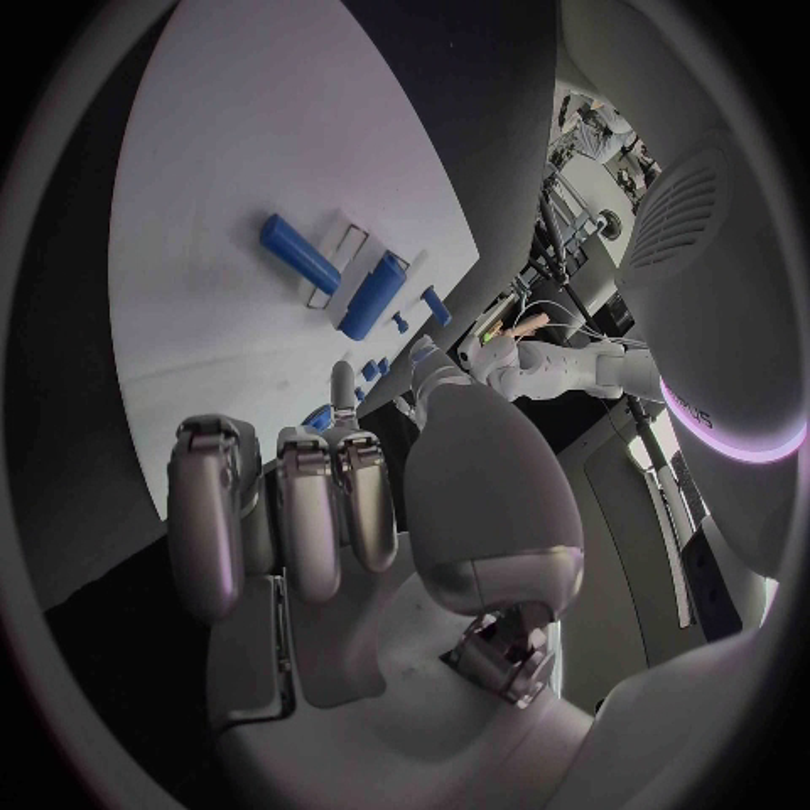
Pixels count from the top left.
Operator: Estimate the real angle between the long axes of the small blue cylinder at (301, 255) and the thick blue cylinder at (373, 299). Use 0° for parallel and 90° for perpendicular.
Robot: 76°
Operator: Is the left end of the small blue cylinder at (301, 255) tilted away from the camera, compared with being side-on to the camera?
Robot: nope
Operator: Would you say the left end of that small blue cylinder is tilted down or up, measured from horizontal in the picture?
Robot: up
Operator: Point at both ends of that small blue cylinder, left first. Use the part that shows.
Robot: (263, 226) and (338, 285)
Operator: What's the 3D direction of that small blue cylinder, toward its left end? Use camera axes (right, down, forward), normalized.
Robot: x=-0.33, y=-0.03, z=-0.94
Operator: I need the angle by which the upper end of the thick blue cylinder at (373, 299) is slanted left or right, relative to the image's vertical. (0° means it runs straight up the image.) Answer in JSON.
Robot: {"direction": "right", "degrees": 35}
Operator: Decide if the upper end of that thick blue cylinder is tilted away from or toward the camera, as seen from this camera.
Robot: toward
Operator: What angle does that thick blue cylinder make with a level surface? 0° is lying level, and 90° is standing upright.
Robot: 1°
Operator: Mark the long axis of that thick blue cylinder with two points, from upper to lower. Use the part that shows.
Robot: (399, 262) and (348, 336)
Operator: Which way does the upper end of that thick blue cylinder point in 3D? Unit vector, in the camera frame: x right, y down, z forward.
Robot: x=0.67, y=-0.56, z=-0.48
